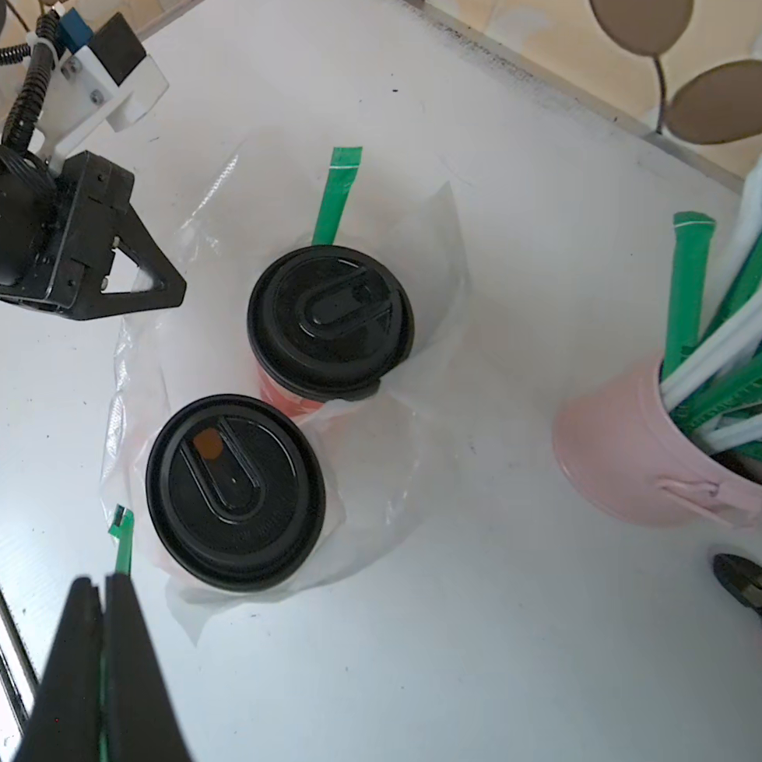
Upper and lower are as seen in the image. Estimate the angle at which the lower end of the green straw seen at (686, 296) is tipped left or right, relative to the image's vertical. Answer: 8° left.
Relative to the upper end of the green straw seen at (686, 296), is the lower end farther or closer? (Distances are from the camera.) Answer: Farther.
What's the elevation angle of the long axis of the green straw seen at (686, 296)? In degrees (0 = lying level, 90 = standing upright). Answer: 57°.
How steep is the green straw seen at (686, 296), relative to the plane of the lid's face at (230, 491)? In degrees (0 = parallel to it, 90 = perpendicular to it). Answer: 56°.
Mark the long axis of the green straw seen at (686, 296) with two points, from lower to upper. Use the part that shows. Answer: (674, 379) and (697, 211)
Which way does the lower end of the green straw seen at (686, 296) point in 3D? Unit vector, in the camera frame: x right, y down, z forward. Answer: x=0.11, y=0.74, z=0.67
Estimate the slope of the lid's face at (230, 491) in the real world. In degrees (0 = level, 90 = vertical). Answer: 1°.
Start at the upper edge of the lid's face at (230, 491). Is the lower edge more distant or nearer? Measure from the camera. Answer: Nearer.
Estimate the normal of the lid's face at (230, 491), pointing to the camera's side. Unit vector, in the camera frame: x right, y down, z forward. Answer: x=0.25, y=-0.34, z=-0.91
